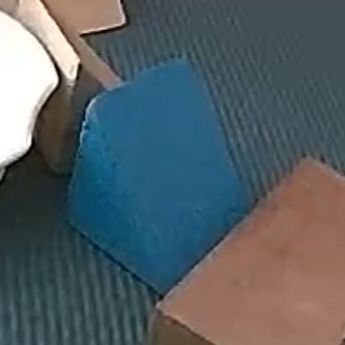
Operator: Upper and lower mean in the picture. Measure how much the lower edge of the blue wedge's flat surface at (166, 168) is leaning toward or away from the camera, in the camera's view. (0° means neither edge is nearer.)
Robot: toward the camera by 13°
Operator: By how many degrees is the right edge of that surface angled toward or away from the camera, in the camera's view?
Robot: away from the camera by 40°
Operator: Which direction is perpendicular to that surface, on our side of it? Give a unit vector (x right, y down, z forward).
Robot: x=0.64, y=-0.17, z=-0.75
